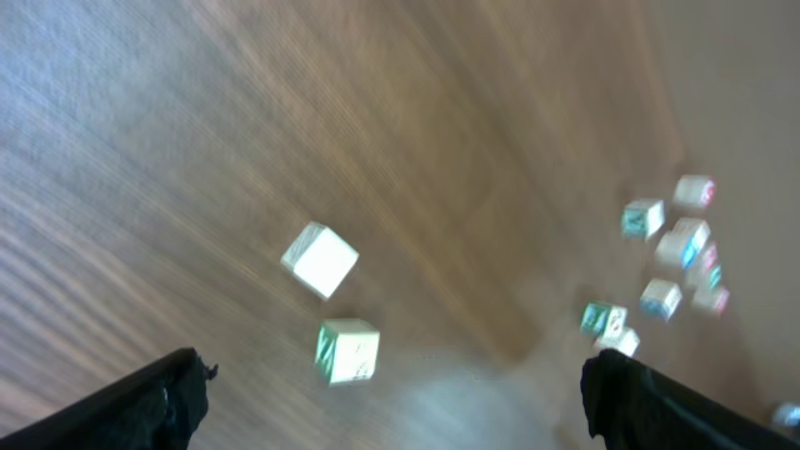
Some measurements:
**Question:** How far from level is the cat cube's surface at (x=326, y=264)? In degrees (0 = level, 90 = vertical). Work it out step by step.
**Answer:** Normal (right, down, forward): [0.51, 0.13, -0.85]
Up: [0.53, 0.12, -0.84]
Result: 2 degrees

